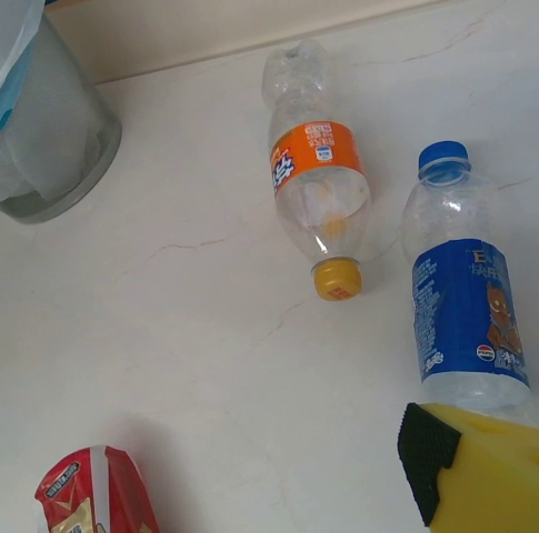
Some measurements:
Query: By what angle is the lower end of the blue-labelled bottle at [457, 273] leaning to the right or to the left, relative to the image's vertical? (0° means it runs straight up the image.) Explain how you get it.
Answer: Ends: lower [478, 410]; upper [437, 142]
Result: 9° right.
